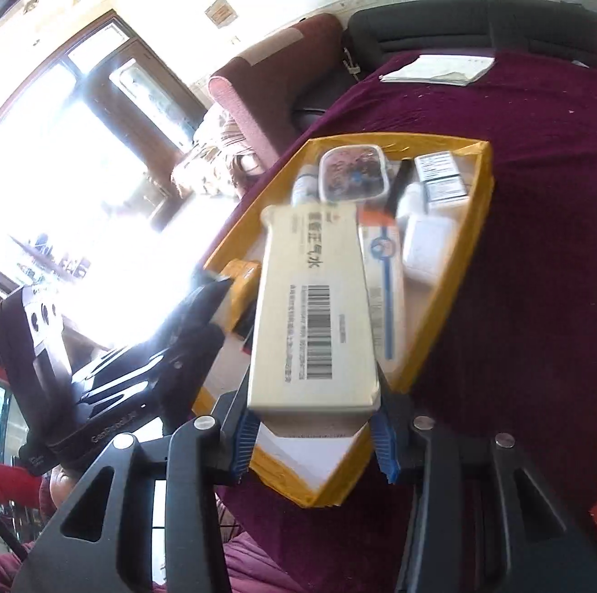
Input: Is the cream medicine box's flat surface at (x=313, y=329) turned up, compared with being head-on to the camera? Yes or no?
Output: Yes
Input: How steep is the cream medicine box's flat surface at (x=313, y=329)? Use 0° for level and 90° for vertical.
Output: 24 degrees
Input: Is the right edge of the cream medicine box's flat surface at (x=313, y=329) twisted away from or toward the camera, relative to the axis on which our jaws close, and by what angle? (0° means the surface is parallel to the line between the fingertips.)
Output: 3 degrees toward
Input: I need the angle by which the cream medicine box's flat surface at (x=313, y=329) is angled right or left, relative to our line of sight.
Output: 3 degrees left
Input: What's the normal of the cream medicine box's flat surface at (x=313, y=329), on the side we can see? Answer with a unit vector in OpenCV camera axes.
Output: [-0.10, -0.58, -0.81]
